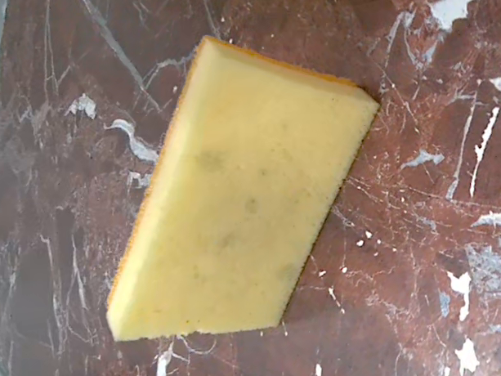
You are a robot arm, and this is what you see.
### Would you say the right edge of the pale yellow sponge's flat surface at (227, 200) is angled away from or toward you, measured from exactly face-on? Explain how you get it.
Normal (right, down, forward): x=0.28, y=0.53, z=-0.80
Result: away from me

